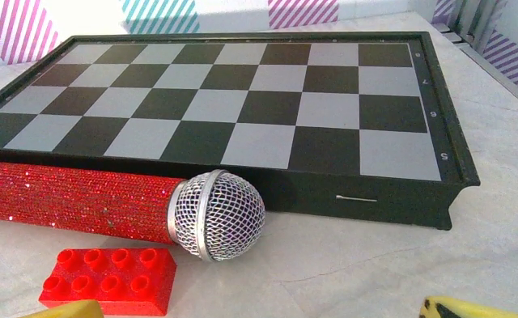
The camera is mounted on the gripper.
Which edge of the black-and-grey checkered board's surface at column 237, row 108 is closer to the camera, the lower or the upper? Lower
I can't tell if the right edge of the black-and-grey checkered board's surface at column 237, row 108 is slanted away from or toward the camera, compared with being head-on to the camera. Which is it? Toward
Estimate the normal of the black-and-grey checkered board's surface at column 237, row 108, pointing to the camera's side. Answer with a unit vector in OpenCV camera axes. [-0.08, -0.73, -0.67]
